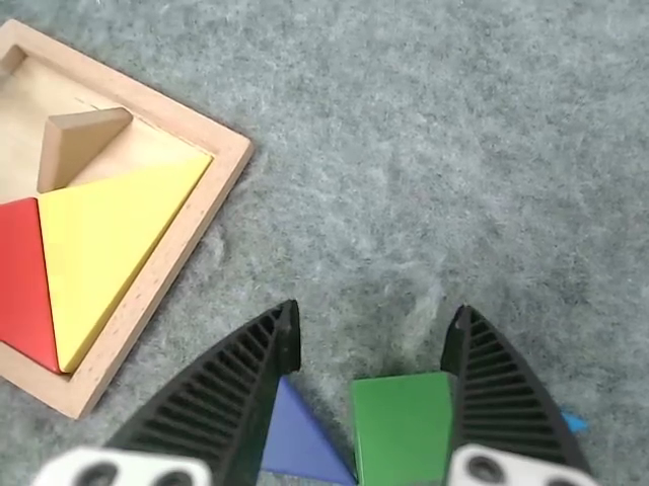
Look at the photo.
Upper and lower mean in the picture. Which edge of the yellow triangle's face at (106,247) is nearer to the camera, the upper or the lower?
the lower edge
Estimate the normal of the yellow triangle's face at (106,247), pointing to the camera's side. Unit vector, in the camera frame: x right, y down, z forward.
[0.02, -0.20, -0.98]
